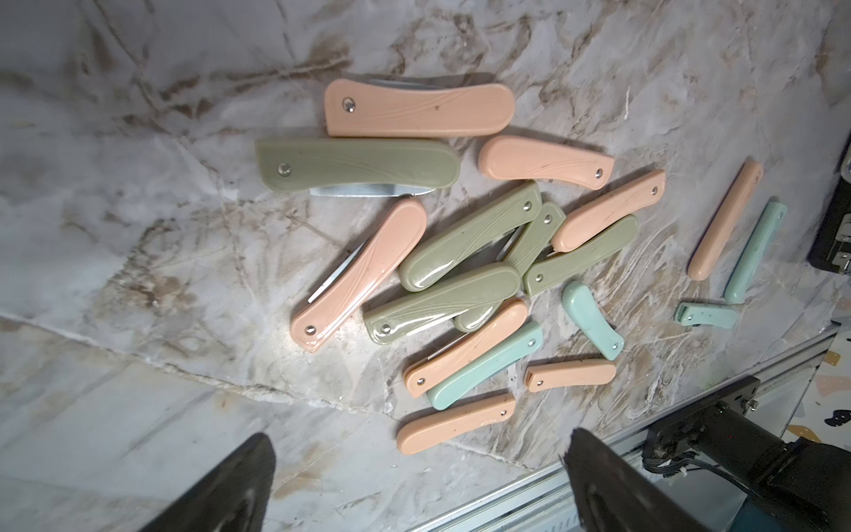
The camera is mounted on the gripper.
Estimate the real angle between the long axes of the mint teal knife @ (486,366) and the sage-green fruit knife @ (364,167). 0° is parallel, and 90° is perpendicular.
23 deg.
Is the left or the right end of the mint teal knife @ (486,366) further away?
The right end.
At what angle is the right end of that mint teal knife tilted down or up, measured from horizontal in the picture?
Up by 33 deg.
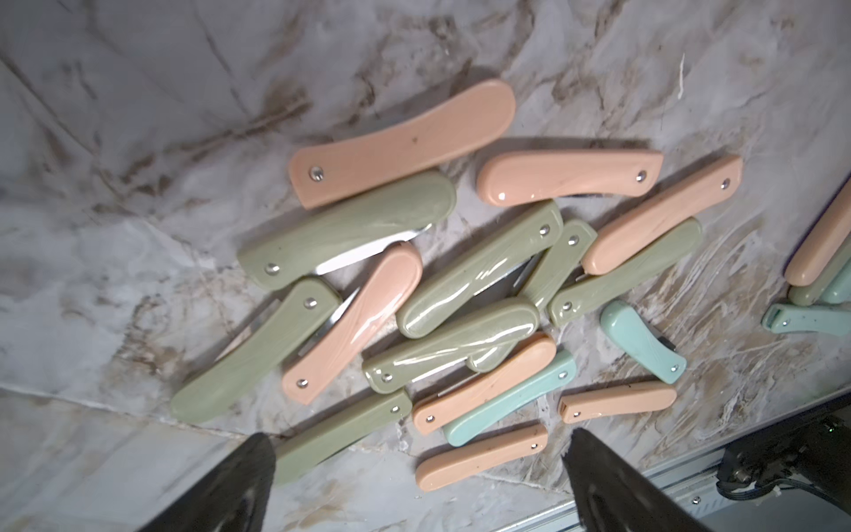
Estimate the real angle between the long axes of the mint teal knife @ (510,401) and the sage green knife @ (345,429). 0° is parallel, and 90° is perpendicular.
2 deg.
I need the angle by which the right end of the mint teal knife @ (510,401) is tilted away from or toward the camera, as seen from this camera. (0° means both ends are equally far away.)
Away from the camera by 5 deg.
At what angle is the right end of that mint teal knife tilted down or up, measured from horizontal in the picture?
Up by 30 deg.
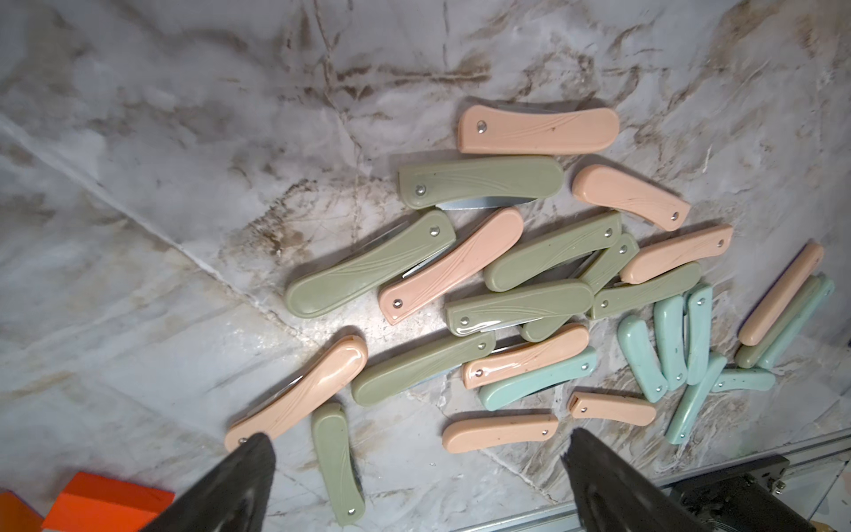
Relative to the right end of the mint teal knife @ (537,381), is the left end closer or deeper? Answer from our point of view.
Closer.
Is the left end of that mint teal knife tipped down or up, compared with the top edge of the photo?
Down.
